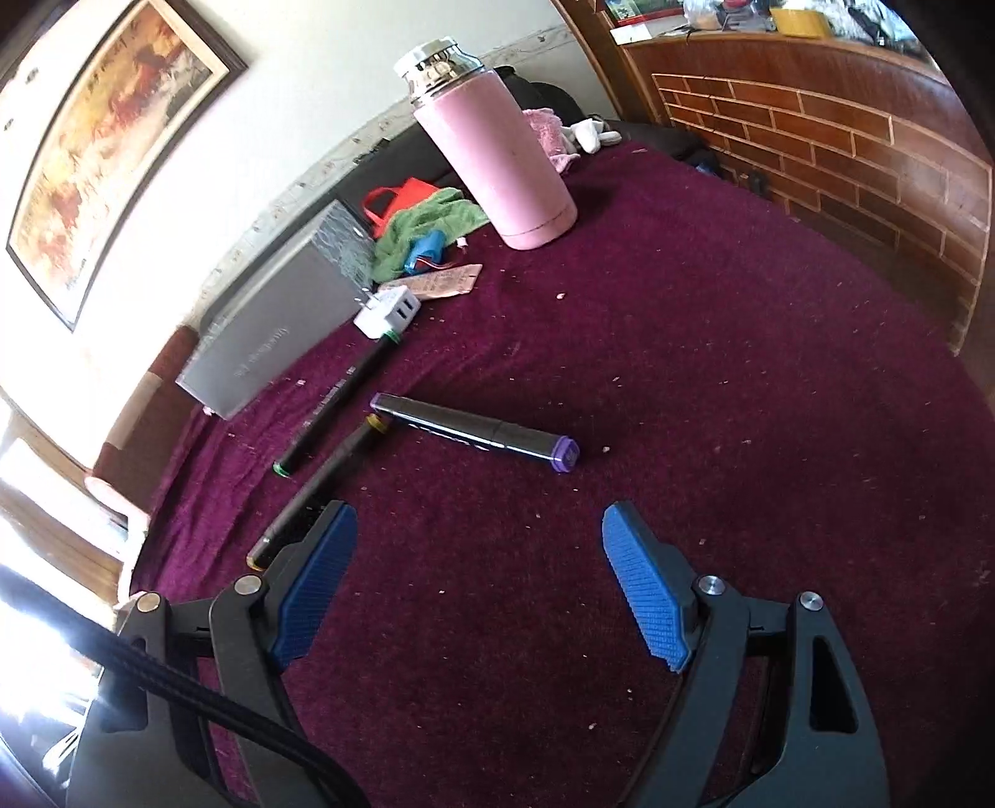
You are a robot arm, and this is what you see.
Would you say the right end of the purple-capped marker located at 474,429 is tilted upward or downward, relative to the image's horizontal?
Down.

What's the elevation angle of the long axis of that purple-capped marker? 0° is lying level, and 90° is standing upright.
1°.

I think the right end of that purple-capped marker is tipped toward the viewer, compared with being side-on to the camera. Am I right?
Yep.

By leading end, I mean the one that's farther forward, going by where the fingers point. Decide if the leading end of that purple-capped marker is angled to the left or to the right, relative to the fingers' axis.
Left.

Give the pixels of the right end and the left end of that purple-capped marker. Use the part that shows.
578,456 and 371,400

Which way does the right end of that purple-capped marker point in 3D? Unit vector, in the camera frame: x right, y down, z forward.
x=0.74, y=0.14, z=-0.65

